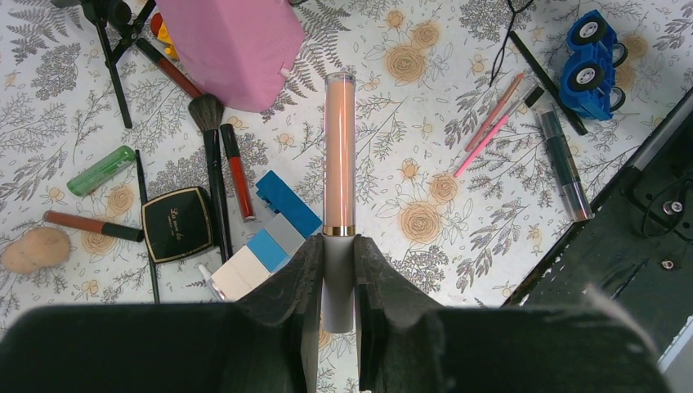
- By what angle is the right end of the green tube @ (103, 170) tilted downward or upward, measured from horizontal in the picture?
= 35° up
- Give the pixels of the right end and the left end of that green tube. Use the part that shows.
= (132, 150) and (72, 192)
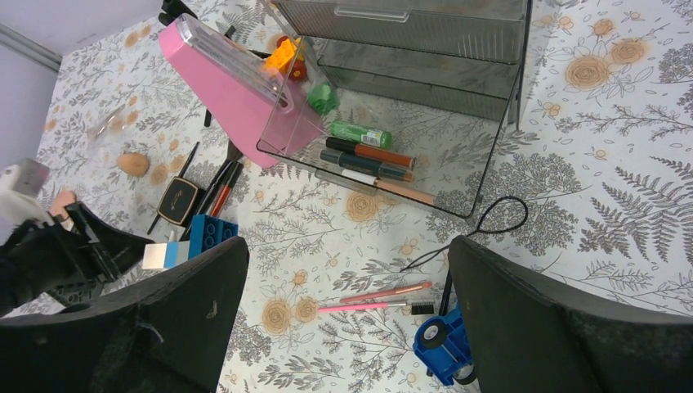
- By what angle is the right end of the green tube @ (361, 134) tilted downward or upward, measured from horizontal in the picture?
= 13° down
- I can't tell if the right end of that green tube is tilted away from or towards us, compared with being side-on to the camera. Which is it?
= towards
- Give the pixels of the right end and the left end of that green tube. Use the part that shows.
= (391, 141) and (330, 127)
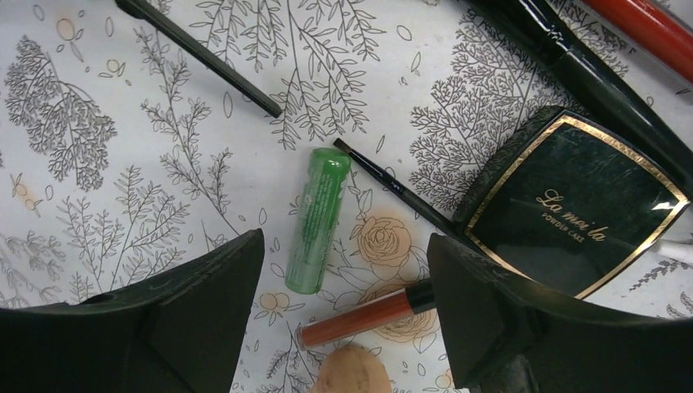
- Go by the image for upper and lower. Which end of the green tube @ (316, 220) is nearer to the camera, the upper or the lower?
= upper
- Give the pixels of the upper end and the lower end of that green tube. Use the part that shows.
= (333, 148) and (299, 293)
